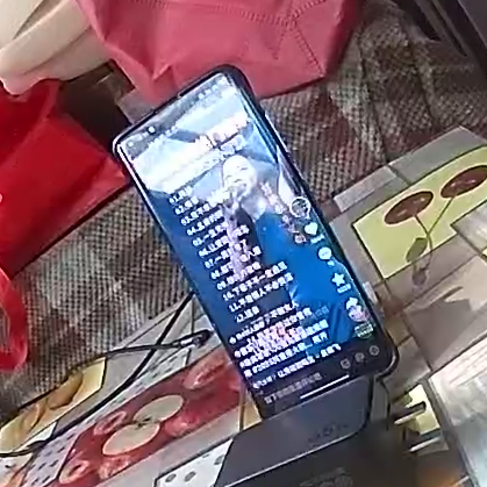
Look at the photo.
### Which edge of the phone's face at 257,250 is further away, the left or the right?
The left edge.

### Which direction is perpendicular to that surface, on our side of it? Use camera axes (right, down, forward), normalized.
[-0.35, 0.08, -0.94]

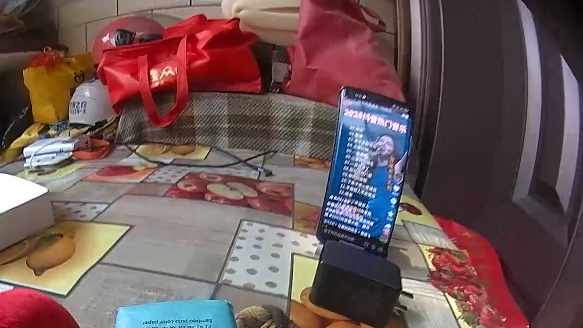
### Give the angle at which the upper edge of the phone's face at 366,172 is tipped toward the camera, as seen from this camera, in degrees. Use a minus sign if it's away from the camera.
-5

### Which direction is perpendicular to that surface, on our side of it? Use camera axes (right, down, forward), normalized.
[-0.15, -0.10, -0.98]

